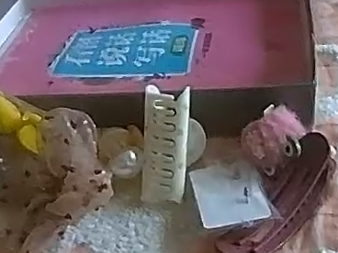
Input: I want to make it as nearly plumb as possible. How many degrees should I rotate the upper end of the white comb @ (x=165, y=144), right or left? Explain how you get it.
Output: Ends: upper (x=169, y=86); lower (x=161, y=203)
Axis, lower to upper (right, down, forward): x=0.07, y=-0.99, z=-0.15
Up: x=-0.14, y=-0.74, z=-0.66
Result: turn it left by 18°
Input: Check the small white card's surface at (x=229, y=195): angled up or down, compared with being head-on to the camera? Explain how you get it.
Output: Normal (right, down, forward): x=-0.13, y=-0.86, z=-0.49
Result: up
